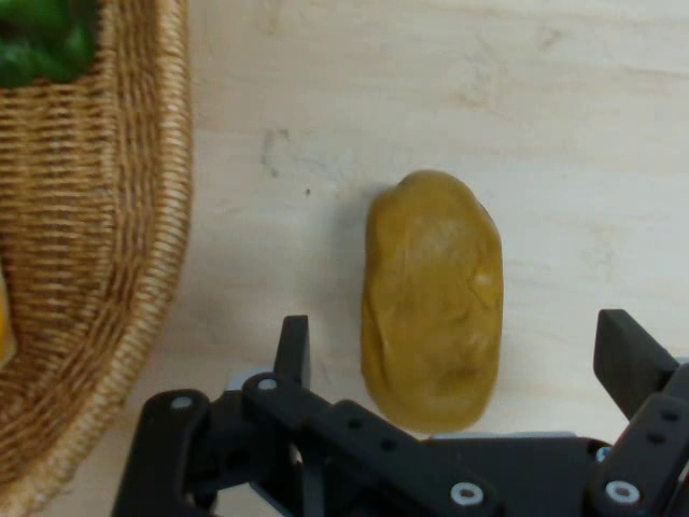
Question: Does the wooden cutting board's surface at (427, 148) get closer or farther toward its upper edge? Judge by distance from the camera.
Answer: farther

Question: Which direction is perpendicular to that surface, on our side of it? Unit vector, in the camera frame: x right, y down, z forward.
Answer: x=-0.03, y=-0.20, z=-0.98

